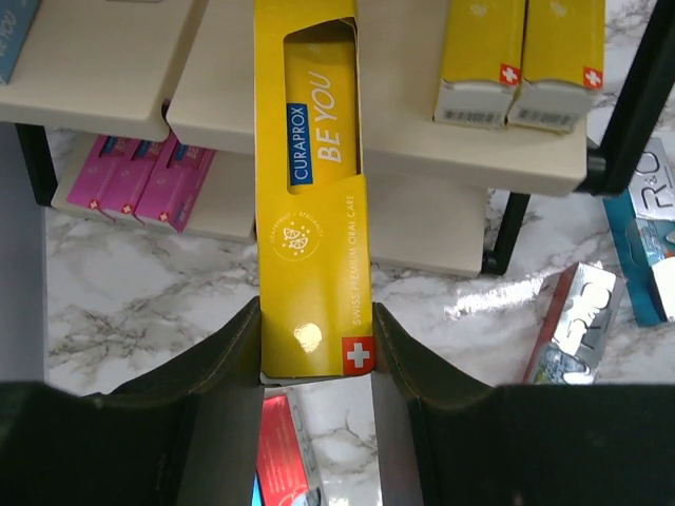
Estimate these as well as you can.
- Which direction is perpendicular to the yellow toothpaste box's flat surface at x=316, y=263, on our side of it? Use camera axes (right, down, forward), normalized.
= (0.04, -0.19, -0.98)
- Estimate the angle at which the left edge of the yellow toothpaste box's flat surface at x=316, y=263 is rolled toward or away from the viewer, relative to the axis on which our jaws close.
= Toward by 3°.
